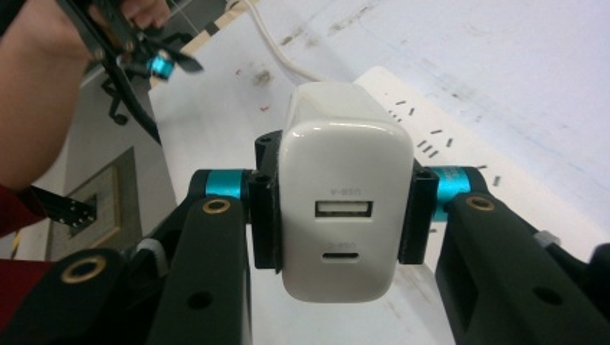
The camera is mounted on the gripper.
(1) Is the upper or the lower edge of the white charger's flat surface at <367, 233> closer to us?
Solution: the upper edge
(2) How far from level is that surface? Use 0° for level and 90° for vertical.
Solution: 57 degrees
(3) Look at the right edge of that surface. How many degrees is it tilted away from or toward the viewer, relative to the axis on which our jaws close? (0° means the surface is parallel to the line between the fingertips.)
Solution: 0 degrees
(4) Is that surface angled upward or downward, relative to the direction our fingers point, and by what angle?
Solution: 5 degrees downward
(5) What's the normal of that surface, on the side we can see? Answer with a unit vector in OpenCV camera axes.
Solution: x=0.00, y=0.40, z=-0.92
